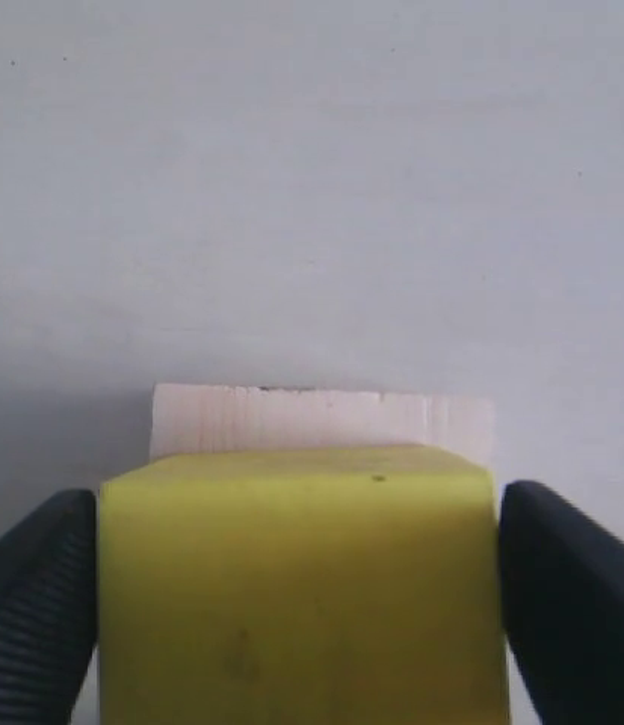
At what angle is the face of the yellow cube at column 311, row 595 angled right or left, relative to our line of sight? 2 deg right
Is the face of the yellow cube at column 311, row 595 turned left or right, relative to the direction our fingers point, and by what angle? 1 deg left
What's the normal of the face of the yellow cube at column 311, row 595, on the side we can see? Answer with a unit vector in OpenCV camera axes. [0.04, -0.07, -1.00]
